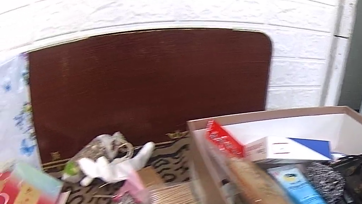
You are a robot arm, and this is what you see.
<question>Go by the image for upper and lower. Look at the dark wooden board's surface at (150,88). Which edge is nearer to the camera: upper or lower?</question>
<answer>The upper edge.</answer>
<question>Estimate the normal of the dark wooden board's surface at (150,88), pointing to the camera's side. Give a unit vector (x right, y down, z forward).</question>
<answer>x=0.17, y=0.30, z=-0.94</answer>
